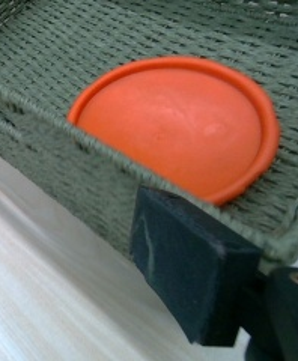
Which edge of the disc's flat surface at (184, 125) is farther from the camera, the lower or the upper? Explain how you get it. Normal (right, down, forward): [0.02, -0.46, -0.89]
Result: the upper edge
